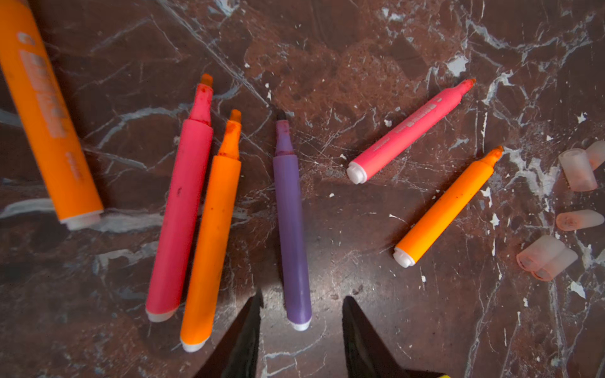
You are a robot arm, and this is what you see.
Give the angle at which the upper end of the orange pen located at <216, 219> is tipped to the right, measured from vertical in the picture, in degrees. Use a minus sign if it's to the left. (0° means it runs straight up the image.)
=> 11
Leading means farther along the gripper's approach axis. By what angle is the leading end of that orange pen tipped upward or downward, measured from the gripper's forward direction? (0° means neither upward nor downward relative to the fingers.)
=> Upward by 61°
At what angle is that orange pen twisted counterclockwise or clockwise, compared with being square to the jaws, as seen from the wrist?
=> Clockwise by 12°
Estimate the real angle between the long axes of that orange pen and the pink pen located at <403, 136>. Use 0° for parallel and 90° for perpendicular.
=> 44°
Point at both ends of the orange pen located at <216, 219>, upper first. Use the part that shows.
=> <237, 110> and <191, 351>
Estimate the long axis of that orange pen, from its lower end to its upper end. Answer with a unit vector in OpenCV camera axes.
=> (0.18, -0.98, 0.04)
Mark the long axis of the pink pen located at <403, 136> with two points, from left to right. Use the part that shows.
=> <350, 179> and <473, 78>
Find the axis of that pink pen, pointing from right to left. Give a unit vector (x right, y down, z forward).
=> (-0.79, 0.58, -0.20)
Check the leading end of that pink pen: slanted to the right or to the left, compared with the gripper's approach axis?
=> To the right
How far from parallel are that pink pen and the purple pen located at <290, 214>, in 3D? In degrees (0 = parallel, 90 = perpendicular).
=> 60°
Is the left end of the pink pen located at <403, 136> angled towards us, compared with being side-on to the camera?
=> Yep
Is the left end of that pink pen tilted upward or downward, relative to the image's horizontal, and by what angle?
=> Downward by 39°
